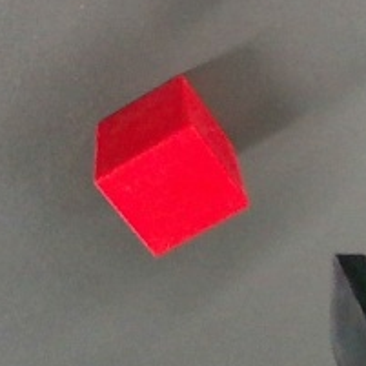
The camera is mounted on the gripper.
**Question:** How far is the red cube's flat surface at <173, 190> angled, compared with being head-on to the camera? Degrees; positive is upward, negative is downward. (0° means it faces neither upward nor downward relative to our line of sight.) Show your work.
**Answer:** Normal (right, down, forward): x=0.08, y=0.56, z=-0.83
Result: -34

